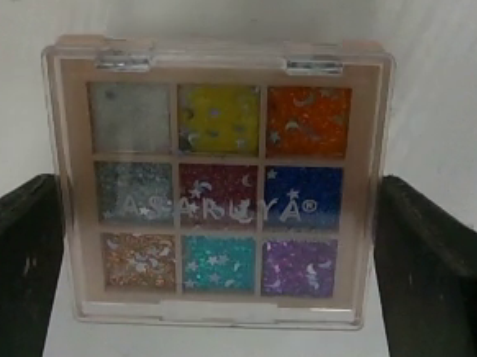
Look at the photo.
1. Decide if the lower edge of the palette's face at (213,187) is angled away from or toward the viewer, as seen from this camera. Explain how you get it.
Normal (right, down, forward): [-0.03, 0.47, -0.88]
Result: away
